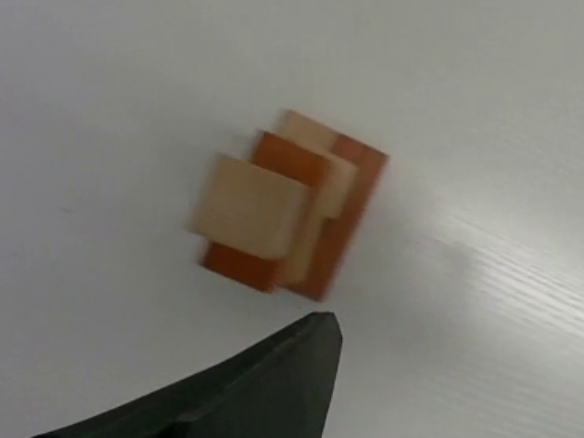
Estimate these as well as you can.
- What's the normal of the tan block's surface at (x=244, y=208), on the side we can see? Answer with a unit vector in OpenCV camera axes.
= [-0.10, -0.01, -0.99]
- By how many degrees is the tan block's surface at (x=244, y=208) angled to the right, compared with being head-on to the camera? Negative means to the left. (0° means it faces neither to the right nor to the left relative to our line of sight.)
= -10
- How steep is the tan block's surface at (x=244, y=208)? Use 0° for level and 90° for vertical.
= 3°
